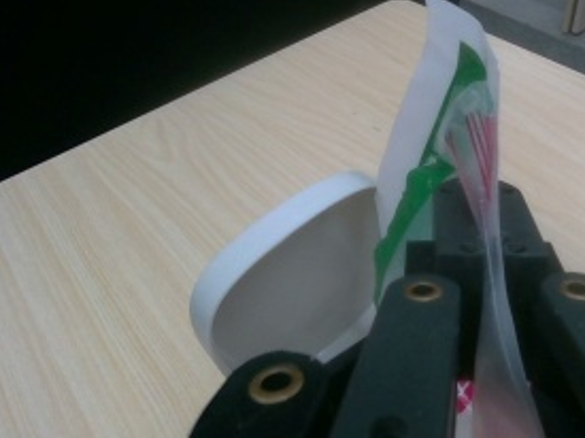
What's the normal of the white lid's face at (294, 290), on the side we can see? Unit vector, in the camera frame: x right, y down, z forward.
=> (0.61, 0.51, -0.60)
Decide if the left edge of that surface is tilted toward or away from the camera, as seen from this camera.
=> Toward
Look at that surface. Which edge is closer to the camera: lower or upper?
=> Upper
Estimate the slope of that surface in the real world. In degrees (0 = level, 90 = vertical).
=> 89 degrees
